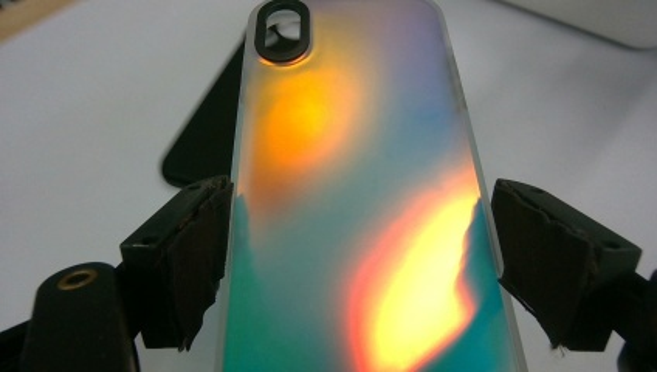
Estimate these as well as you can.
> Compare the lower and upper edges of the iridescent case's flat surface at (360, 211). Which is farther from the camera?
upper
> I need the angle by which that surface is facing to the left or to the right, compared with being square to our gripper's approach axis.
1° left
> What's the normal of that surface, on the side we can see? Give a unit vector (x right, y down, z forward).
[-0.02, -0.35, -0.94]
